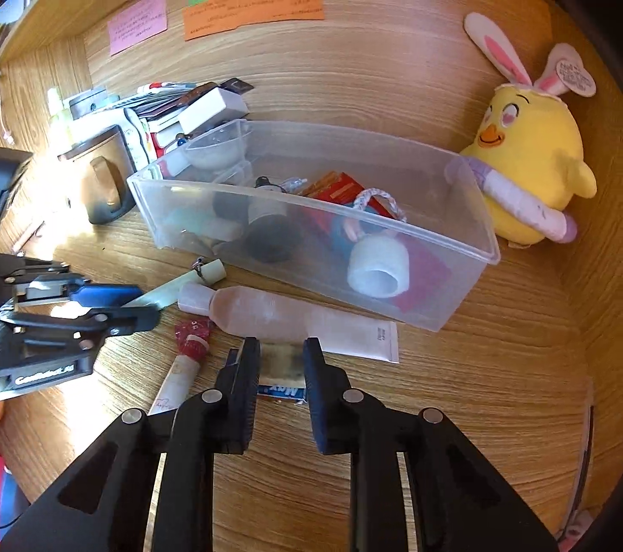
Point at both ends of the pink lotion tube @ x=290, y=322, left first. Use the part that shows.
x=178, y=296 and x=402, y=343

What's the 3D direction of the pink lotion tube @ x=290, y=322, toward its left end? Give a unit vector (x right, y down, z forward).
x=-0.98, y=-0.18, z=0.06

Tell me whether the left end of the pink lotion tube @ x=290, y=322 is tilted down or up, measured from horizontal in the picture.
up

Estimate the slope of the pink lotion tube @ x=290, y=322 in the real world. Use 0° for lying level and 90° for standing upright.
4°

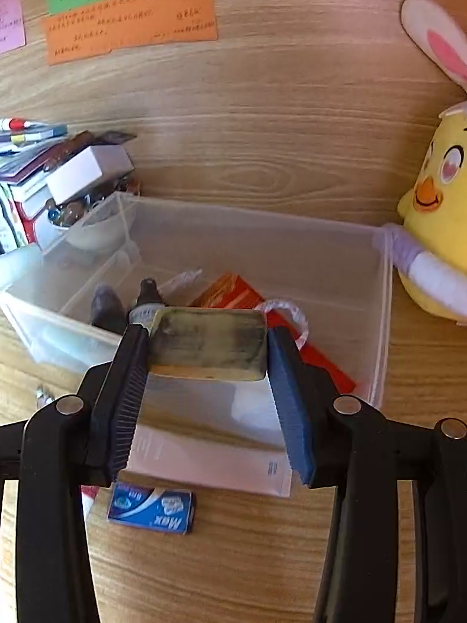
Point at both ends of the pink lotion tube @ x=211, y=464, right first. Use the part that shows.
x=293, y=476 and x=131, y=445

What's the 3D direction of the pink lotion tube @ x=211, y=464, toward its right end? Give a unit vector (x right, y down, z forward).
x=0.98, y=0.12, z=-0.14

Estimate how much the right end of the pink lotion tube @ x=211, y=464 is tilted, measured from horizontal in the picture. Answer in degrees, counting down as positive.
11

